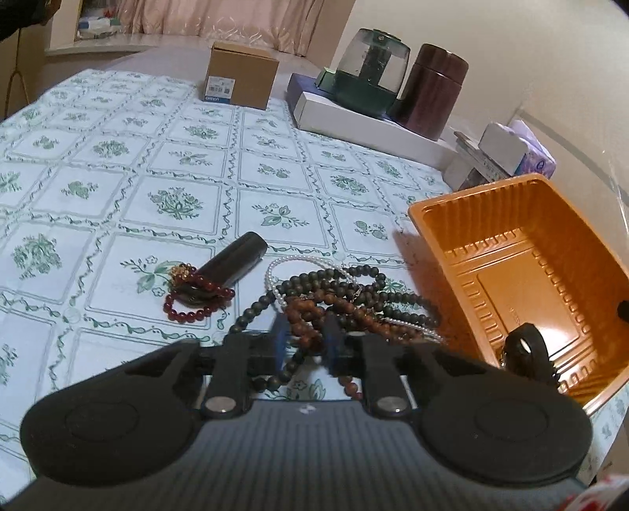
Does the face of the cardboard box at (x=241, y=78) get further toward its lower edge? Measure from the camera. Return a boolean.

true

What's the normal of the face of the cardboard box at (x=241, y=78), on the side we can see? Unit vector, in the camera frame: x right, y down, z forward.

x=0.30, y=0.67, z=-0.68

